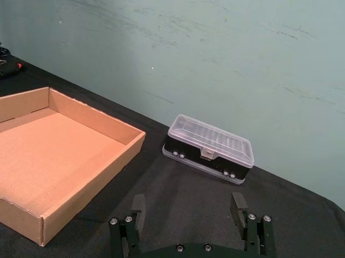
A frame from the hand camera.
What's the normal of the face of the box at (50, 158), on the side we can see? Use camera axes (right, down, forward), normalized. [0.32, -0.84, -0.45]
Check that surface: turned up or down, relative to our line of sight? Up
